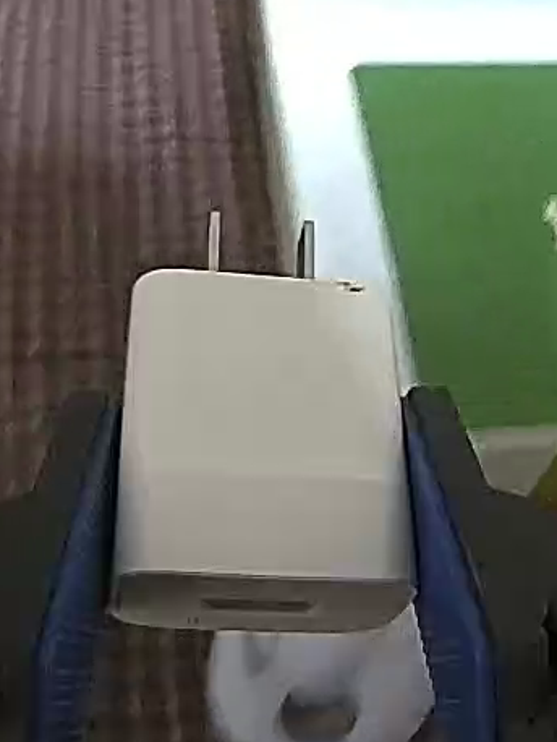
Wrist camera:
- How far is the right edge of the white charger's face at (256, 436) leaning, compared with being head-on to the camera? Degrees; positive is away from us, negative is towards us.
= 6
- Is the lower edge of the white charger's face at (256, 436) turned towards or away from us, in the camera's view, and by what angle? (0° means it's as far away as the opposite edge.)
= 22° towards
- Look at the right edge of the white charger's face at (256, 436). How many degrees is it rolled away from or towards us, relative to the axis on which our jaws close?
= 4° away
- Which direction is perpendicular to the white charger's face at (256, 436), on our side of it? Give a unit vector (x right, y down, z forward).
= [0.11, -0.44, -0.89]
